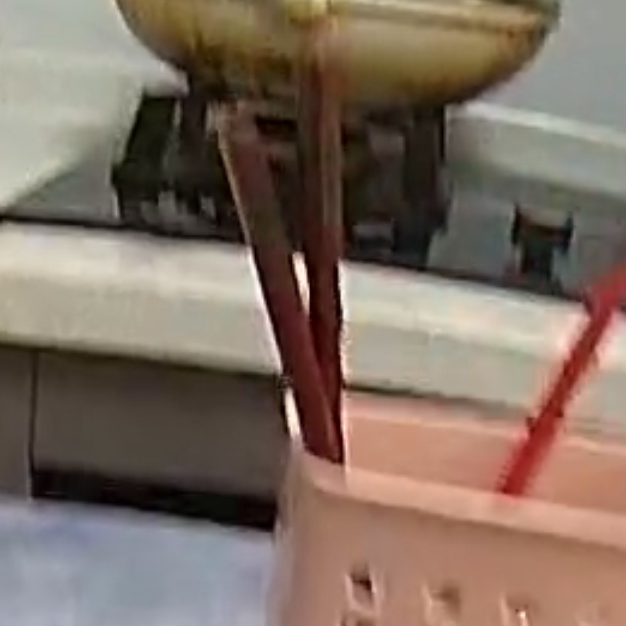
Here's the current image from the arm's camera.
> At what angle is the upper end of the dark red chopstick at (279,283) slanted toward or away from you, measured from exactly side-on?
toward by 17°
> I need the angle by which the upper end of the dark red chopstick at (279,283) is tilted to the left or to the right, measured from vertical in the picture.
left by 15°
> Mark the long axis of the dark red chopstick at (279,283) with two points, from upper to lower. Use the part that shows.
(229,104) and (328,464)
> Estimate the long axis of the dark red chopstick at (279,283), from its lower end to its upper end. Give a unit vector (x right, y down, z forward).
x=-0.23, y=-0.92, z=-0.32
